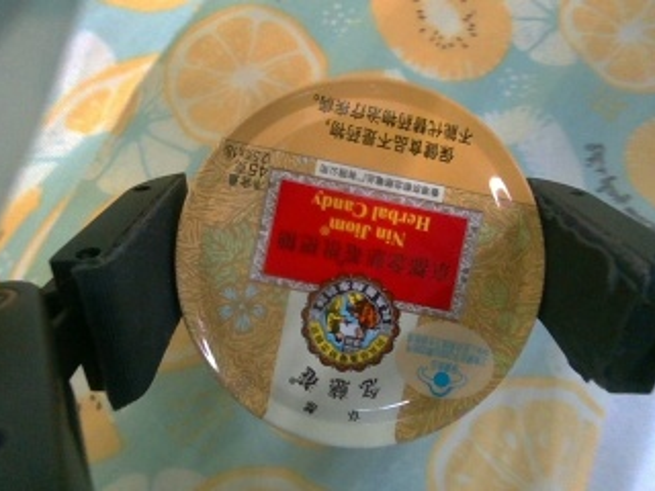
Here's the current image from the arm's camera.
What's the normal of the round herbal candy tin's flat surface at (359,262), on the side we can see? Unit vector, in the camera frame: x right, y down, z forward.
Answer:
[0.07, 0.00, -1.00]
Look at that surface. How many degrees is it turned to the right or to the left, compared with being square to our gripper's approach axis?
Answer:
4° right.
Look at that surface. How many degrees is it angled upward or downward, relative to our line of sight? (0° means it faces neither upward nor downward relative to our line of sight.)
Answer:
2° down.
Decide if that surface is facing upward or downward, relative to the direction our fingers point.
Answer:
Up.
